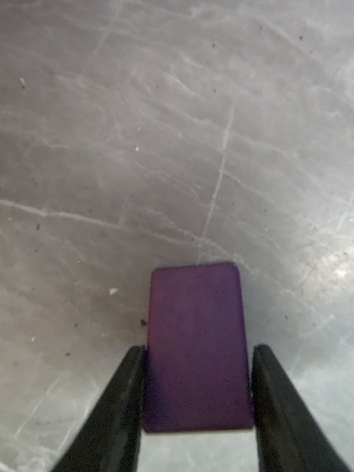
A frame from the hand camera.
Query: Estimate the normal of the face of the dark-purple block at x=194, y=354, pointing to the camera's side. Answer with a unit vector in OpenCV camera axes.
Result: x=-0.17, y=-0.41, z=-0.89
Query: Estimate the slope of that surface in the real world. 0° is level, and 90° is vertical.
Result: 43 degrees
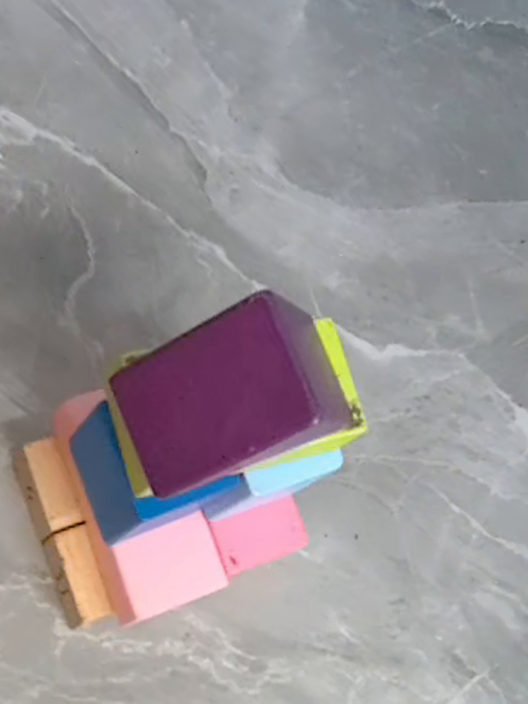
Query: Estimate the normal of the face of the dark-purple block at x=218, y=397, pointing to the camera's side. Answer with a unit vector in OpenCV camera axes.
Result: x=-0.26, y=-0.05, z=-0.96
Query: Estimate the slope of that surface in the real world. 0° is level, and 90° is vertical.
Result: 46 degrees
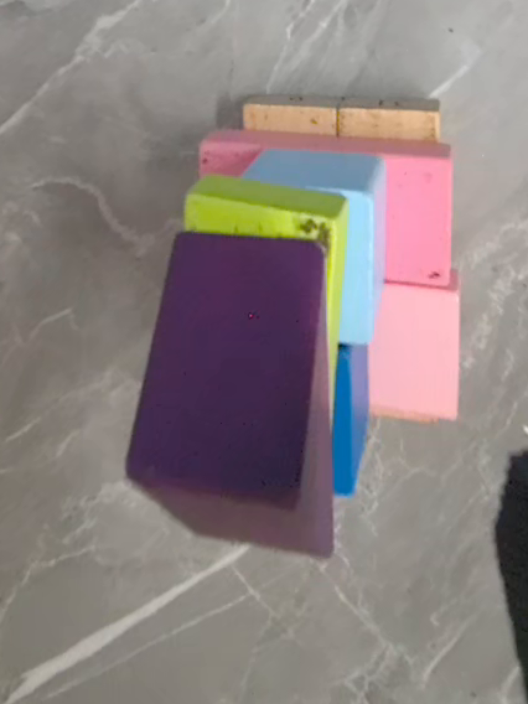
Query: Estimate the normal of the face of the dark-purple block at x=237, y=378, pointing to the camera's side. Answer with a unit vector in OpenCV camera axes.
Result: x=-0.19, y=-0.21, z=-0.96
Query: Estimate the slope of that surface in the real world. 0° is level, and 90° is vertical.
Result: 37 degrees
